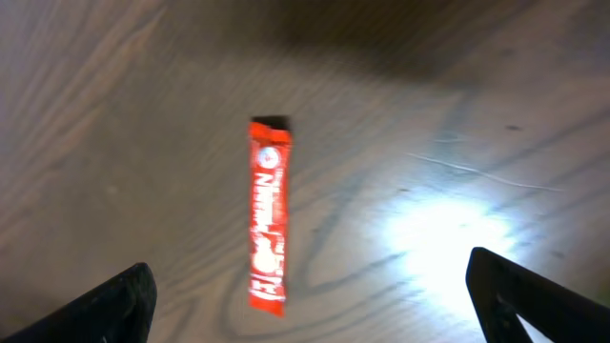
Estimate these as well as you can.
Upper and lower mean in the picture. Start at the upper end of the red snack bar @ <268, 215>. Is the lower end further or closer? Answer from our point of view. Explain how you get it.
Ends: lower <266, 316>; upper <271, 122>
Axis, upper to lower (right, down, forward): (-0.06, 0.96, 0.29)
Result: further
